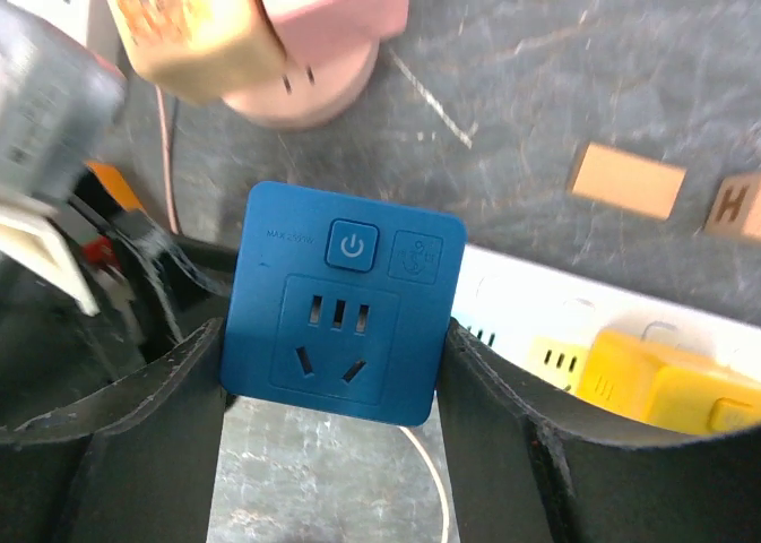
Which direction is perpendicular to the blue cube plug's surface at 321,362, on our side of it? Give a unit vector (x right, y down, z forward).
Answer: [0.07, 0.17, -0.98]
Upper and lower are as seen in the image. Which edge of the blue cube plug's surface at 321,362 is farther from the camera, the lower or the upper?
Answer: The lower edge
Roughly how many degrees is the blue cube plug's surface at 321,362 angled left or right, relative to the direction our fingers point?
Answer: Left by 1 degree
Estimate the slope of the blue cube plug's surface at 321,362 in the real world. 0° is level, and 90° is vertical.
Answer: 7 degrees
